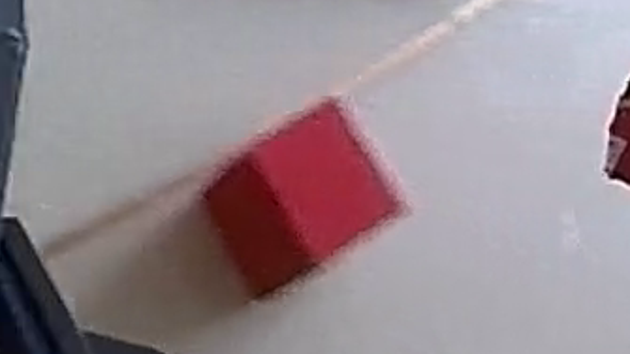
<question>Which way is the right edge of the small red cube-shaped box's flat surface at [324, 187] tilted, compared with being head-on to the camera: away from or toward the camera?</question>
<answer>away</answer>
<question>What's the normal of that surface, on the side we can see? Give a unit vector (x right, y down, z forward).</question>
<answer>[0.43, -0.32, -0.84]</answer>
